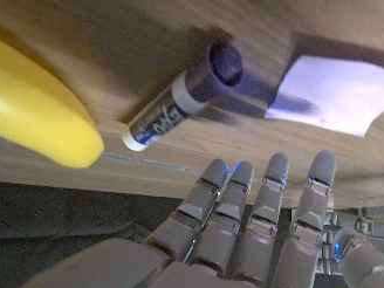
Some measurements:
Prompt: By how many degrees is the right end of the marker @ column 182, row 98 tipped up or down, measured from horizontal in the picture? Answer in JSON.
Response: {"direction": "up", "degrees": 38}

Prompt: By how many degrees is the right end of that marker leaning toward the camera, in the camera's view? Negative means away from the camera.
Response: 56

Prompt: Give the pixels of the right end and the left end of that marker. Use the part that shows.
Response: column 240, row 54 and column 124, row 143

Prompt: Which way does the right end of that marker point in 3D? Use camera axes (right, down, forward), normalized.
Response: [0.52, -0.26, -0.82]

